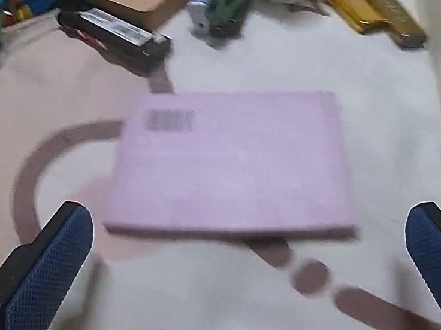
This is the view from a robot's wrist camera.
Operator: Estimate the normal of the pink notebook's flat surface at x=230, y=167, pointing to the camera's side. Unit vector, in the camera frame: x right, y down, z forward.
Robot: (-0.08, -0.45, -0.89)
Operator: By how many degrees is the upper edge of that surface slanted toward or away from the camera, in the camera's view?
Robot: 27° away.
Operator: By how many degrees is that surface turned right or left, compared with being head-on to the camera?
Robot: 4° left.
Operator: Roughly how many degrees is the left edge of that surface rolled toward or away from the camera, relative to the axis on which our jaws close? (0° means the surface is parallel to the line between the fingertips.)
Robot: 1° away.
